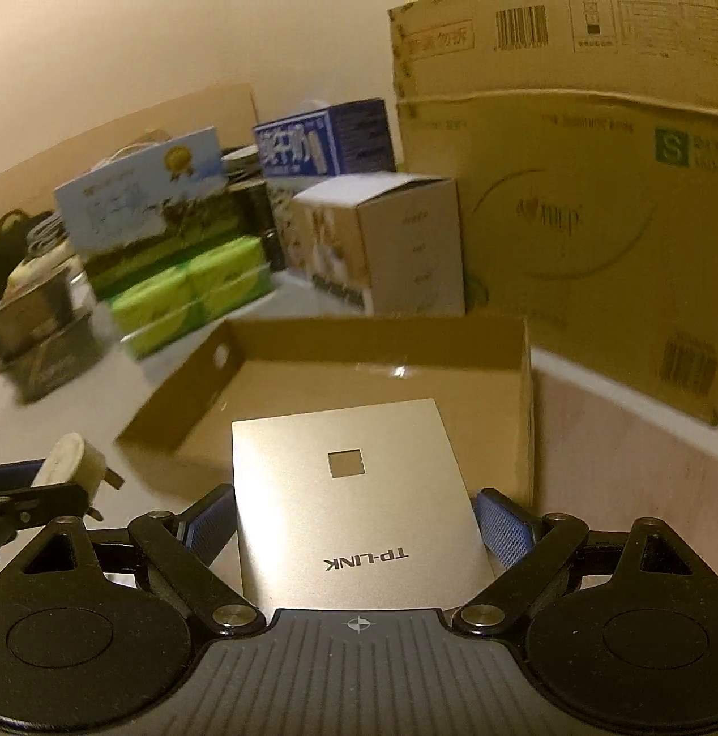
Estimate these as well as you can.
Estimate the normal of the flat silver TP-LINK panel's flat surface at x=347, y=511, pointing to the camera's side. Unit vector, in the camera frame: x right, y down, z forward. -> [0.03, -0.68, -0.73]
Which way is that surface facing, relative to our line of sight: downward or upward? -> Upward
